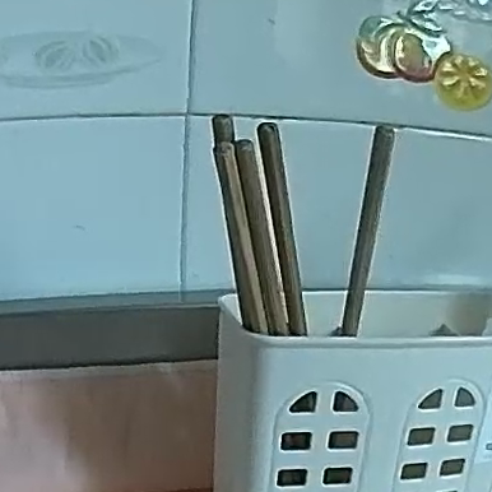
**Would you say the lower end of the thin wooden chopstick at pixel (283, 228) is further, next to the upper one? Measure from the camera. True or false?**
true

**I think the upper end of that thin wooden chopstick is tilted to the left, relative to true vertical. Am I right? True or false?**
true

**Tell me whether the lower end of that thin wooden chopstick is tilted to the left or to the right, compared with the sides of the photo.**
right

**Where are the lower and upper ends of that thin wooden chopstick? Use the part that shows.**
(299, 336) and (267, 121)

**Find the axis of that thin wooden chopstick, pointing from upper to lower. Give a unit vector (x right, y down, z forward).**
[0.15, 0.83, 0.54]

